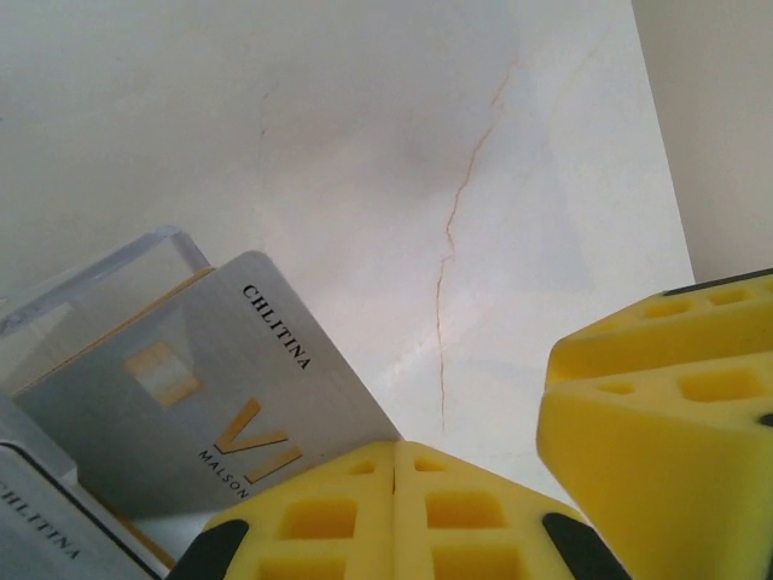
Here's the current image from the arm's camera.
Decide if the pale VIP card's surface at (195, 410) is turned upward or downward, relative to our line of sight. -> down
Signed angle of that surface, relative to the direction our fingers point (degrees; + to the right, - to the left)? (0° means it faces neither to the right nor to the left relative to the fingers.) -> 15
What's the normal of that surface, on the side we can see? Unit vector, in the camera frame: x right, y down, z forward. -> x=0.24, y=0.24, z=-0.94
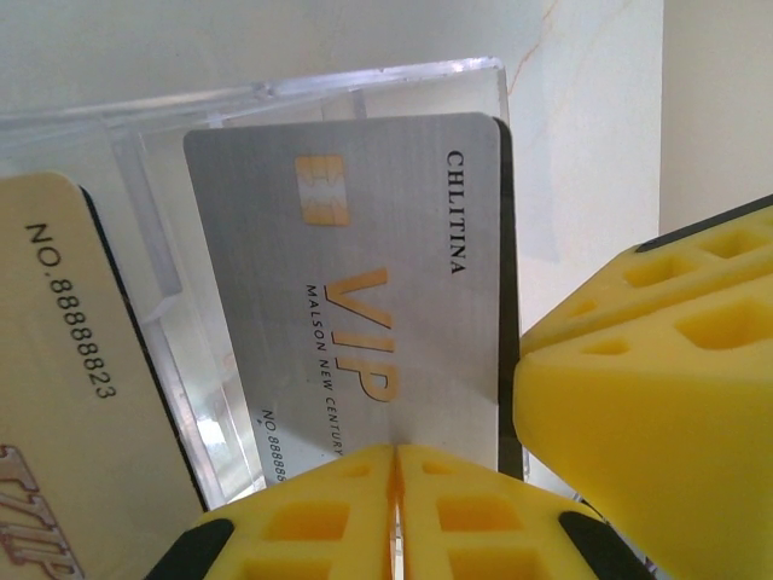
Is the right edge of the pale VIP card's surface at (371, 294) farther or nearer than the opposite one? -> nearer
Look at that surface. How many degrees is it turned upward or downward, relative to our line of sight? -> down by 24 degrees
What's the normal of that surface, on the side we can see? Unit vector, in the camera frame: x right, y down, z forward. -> x=-0.28, y=0.38, z=-0.88
